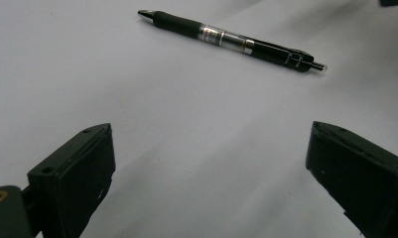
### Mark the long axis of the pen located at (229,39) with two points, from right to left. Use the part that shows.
(326,68) and (138,12)

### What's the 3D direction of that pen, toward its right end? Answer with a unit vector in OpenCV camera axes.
(0.93, 0.34, -0.11)

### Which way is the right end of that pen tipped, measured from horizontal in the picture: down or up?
down

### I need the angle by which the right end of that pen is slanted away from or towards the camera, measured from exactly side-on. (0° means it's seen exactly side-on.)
towards by 6 degrees

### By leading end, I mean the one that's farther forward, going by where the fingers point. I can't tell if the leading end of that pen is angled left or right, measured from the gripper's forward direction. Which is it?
left

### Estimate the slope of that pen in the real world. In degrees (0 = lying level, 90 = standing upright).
0 degrees

